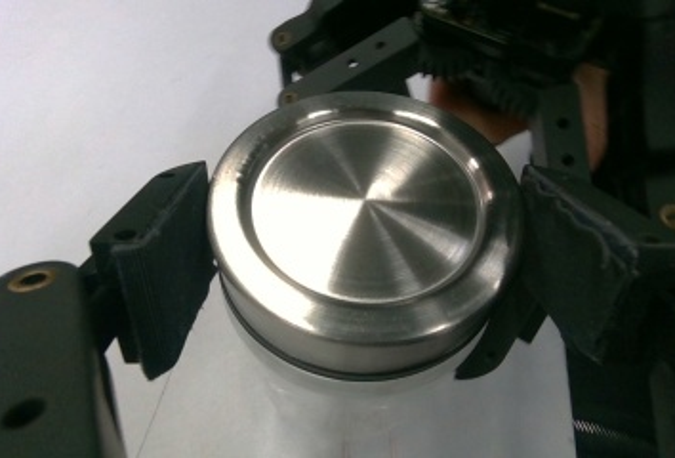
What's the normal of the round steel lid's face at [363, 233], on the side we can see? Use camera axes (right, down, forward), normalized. [0.02, -0.49, -0.87]
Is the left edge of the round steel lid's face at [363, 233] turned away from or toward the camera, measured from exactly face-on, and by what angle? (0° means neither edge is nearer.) Toward by 5 degrees.
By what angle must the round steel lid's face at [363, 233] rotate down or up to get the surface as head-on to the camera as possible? Turn it down by 29 degrees.
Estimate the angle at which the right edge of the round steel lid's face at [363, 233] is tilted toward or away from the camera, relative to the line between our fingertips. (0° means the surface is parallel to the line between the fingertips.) Away by 1 degree.
